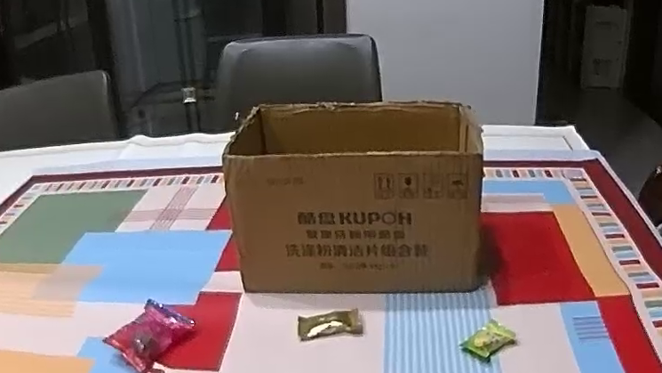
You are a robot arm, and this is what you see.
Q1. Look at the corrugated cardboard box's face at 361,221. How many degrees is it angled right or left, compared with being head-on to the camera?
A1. 5° left

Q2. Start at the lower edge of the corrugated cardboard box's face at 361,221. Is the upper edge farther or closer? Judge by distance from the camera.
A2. Closer

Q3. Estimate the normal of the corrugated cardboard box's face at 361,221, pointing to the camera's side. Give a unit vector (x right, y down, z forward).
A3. (-0.13, 0.45, -0.88)

